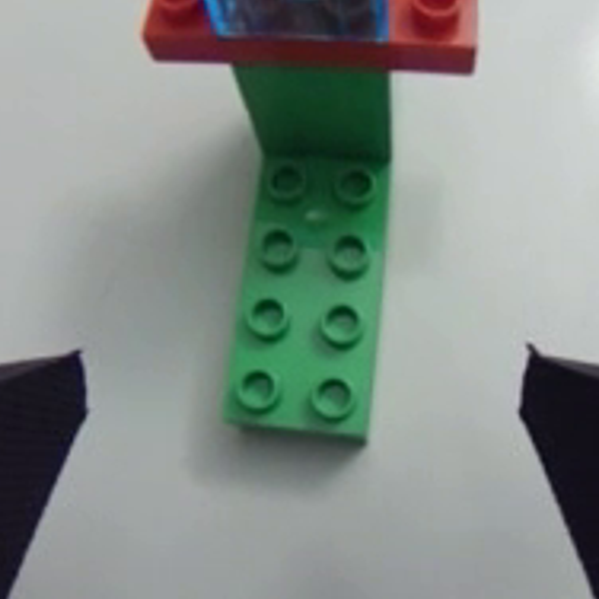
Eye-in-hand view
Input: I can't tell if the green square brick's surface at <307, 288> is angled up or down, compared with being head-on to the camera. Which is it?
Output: Up.
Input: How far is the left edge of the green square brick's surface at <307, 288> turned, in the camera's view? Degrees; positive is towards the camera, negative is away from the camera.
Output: -4
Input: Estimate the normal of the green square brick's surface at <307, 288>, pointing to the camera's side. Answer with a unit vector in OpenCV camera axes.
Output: (-0.09, -0.24, -0.97)
